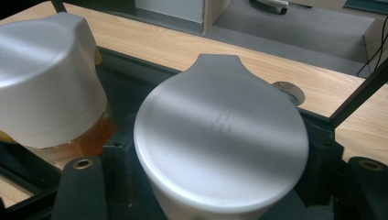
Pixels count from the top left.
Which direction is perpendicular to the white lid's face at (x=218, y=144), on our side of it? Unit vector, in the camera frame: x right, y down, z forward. (-0.01, -0.64, -0.77)
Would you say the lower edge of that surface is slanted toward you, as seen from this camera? Yes.
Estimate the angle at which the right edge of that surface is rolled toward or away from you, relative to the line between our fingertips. Toward by 1°.
